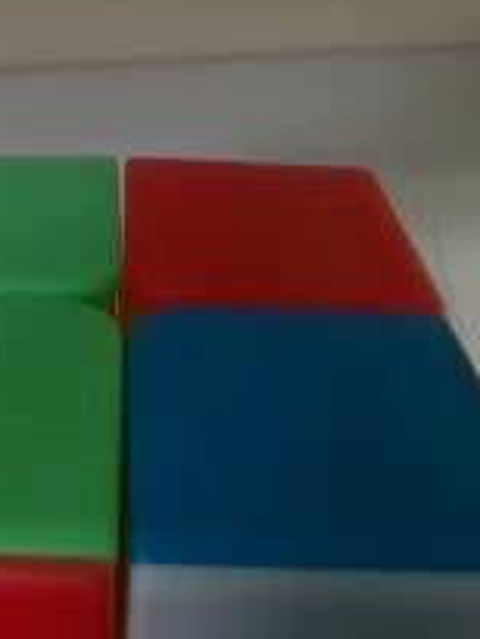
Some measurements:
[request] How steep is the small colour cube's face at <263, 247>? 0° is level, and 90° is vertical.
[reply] 23 degrees
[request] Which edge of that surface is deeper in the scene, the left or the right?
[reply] right
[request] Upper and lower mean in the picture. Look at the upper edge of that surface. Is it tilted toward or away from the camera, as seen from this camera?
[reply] away
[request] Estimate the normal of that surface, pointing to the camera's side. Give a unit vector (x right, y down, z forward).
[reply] (0.08, -0.79, -0.61)
